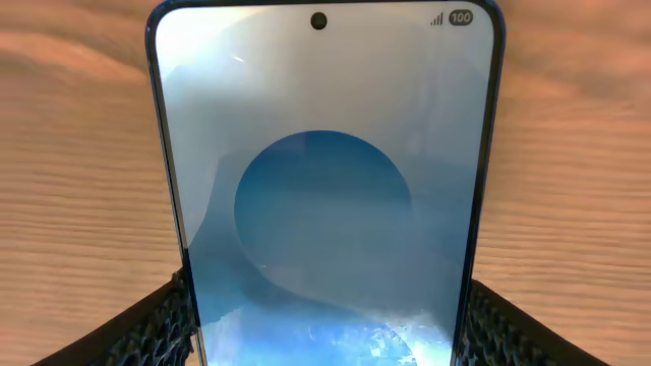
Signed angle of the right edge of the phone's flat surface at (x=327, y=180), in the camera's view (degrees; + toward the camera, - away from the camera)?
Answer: 3
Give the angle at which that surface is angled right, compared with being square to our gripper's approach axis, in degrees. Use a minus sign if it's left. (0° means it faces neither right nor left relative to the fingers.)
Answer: -2
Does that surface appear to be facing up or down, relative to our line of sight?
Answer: down
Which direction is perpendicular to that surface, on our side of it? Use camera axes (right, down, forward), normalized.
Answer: (-0.05, 0.30, -0.95)
